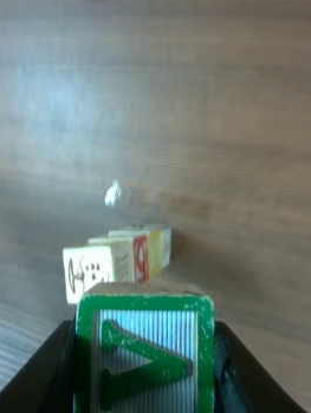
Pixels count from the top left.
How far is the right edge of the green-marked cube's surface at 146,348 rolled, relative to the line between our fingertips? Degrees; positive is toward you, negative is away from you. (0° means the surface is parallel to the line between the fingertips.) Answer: 1
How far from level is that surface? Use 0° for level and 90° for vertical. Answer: 18°.
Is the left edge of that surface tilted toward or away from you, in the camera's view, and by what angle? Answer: Away by 1°.
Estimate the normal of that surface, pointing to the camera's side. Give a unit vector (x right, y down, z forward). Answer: (0.00, -0.08, -1.00)
